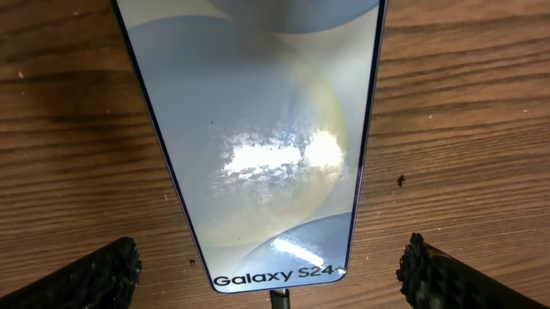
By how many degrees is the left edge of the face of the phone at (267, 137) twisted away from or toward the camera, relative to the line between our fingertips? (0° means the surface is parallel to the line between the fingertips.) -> 6 degrees toward the camera
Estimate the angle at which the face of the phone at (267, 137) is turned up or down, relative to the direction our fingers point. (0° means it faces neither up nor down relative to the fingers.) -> 8 degrees down
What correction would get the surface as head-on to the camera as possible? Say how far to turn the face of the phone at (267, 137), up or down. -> turn it 31 degrees up
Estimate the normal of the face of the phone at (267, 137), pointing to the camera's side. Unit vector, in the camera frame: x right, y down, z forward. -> [0.09, 0.56, -0.82]
